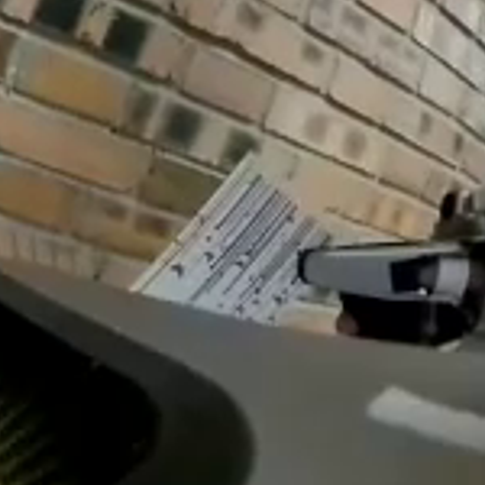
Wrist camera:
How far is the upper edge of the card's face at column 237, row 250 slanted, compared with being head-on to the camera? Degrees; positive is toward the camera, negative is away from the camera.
5

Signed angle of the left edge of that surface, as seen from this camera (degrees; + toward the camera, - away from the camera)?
12

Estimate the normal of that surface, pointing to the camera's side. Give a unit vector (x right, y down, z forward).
(0.22, 0.08, -0.97)

